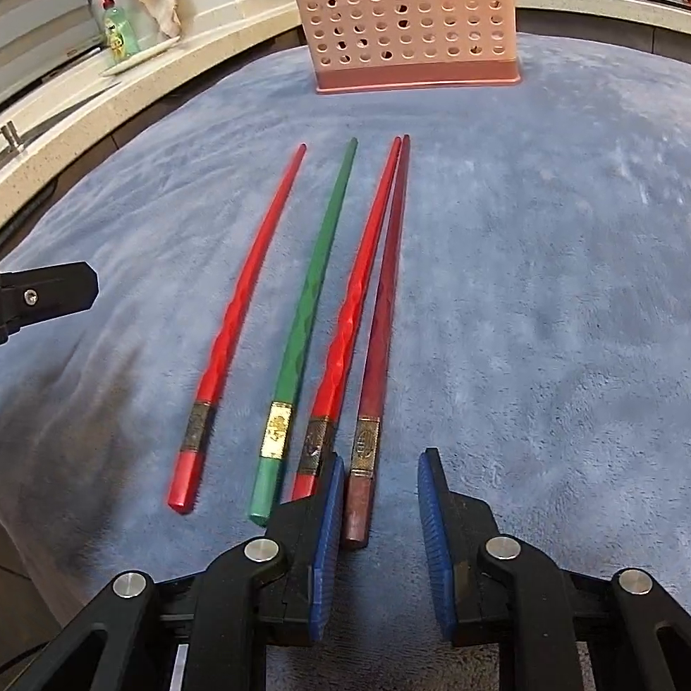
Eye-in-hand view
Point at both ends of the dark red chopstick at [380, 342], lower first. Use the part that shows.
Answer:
[354, 549] and [406, 136]
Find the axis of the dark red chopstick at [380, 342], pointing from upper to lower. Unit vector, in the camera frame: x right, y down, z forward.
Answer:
[-0.14, 0.78, -0.61]
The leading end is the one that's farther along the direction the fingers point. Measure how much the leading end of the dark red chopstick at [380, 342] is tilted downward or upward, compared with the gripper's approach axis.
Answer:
up by 38°
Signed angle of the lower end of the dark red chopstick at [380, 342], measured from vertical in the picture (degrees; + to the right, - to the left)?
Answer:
-7
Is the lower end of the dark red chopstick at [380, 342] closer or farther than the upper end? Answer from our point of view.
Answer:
closer
